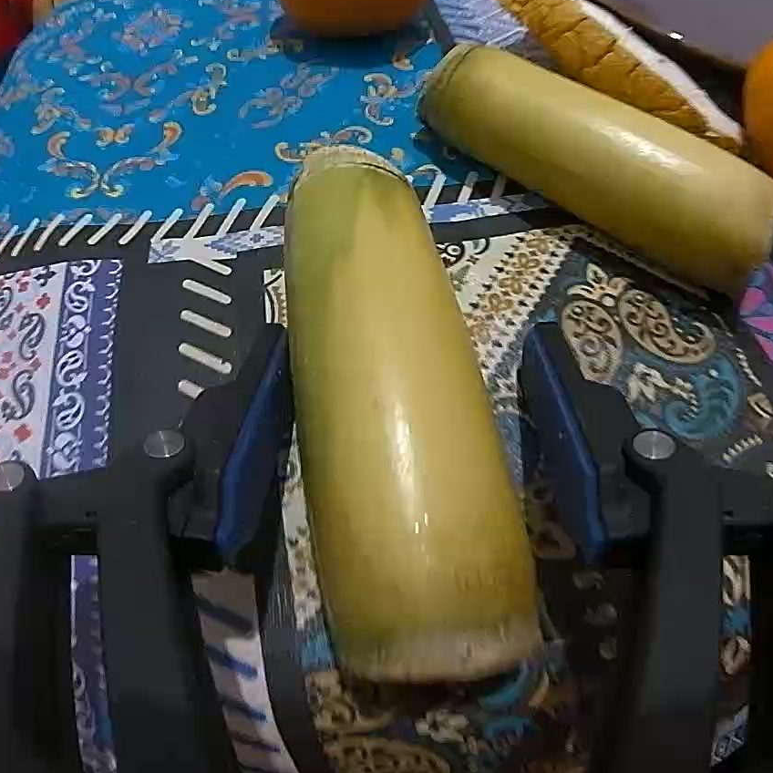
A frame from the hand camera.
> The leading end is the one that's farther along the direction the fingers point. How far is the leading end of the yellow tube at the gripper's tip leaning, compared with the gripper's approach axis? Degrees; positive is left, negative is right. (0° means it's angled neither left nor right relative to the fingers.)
13
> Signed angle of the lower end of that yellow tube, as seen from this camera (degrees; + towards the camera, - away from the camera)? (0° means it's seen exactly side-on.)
30
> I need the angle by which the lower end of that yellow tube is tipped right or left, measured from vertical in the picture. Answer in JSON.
{"direction": "right", "degrees": 12}
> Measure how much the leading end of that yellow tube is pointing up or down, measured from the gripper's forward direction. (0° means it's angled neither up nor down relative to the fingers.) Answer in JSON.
{"direction": "up", "degrees": 28}
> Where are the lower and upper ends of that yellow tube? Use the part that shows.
450,683 and 338,146
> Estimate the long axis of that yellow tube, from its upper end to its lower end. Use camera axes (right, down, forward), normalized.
[0.17, 0.88, -0.45]
